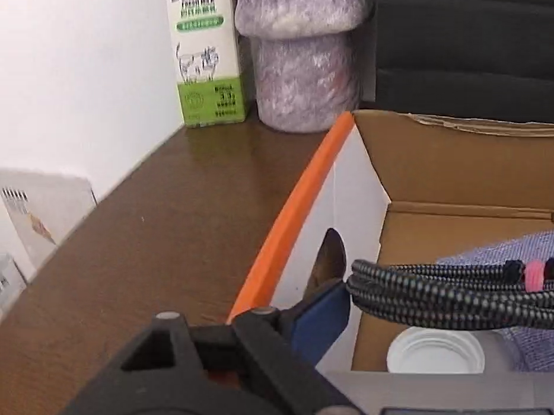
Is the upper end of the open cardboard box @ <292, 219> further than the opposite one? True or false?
True.
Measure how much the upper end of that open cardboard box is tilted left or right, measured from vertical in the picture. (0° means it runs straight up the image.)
27° right.
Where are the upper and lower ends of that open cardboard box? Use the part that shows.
<349, 112> and <242, 327>
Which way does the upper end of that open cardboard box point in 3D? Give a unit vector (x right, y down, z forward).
[0.34, -0.57, 0.75]
